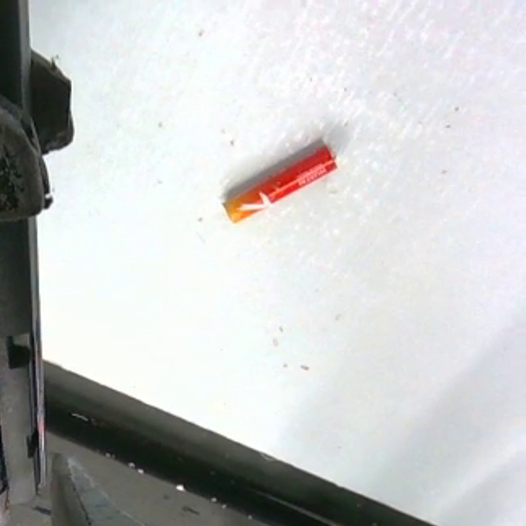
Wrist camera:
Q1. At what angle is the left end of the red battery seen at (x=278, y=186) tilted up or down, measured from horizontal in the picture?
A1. down by 29 deg

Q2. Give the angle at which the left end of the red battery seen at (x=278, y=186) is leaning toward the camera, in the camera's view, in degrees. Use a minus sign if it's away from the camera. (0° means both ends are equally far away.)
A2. -3

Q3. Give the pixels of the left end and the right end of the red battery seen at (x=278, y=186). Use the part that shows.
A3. (x=227, y=214) and (x=333, y=156)

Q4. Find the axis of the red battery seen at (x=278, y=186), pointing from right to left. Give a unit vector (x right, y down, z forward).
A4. x=-0.89, y=0.44, z=0.11

